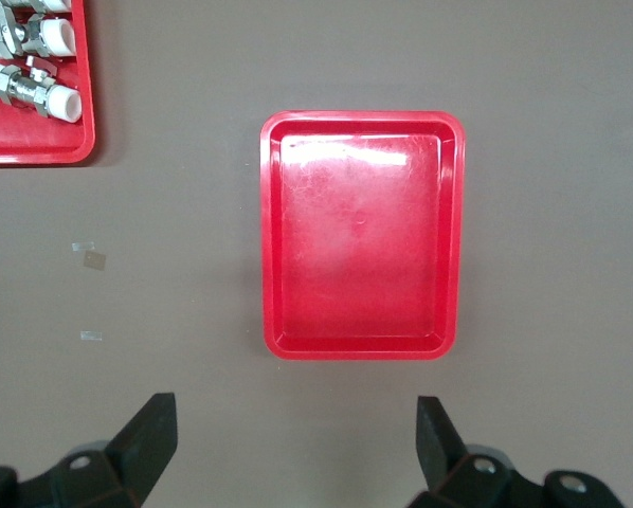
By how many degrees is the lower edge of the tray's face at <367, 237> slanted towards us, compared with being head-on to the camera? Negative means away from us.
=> -6
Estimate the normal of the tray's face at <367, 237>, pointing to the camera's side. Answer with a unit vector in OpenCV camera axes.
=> x=-0.03, y=0.15, z=-0.99
